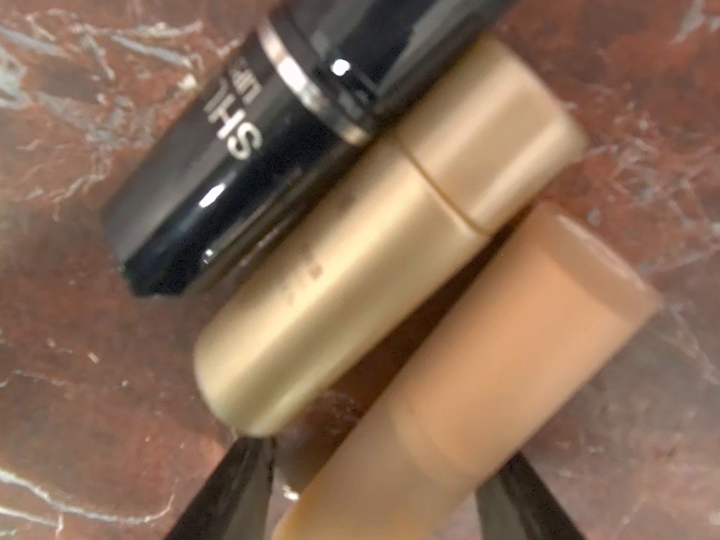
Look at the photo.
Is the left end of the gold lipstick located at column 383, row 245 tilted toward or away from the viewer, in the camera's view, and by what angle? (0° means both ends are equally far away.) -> 24° away
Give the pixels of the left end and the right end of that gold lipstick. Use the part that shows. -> column 211, row 411 and column 545, row 87
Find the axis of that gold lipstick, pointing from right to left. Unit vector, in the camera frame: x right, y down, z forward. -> [-0.68, 0.61, 0.40]
